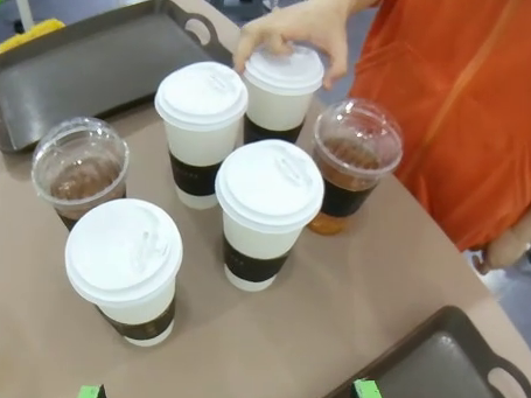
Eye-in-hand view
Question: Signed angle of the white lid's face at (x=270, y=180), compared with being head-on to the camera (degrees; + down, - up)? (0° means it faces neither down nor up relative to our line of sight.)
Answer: -38

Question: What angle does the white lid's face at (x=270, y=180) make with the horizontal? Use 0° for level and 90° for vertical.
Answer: 3°

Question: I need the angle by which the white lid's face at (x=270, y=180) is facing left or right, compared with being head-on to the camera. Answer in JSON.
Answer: {"direction": "right", "degrees": 7}

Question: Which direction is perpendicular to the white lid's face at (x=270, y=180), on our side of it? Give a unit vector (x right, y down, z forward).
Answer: [0.08, -0.58, -0.81]

